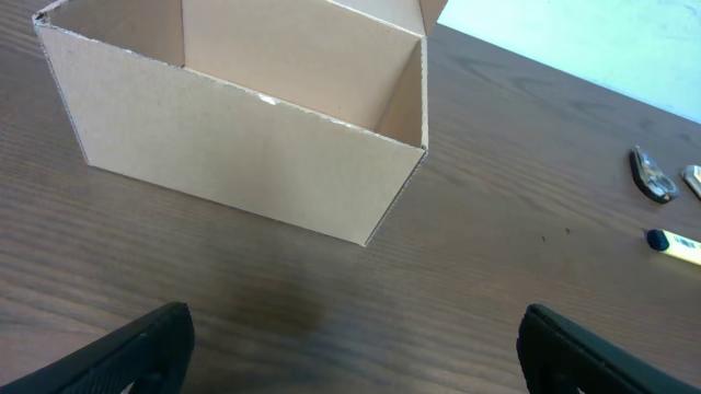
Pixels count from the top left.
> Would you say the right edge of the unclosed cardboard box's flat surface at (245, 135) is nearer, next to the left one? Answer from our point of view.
Yep
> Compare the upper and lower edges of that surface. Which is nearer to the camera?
Upper
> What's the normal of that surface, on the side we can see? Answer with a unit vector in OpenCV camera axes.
x=-0.15, y=0.76, z=-0.63
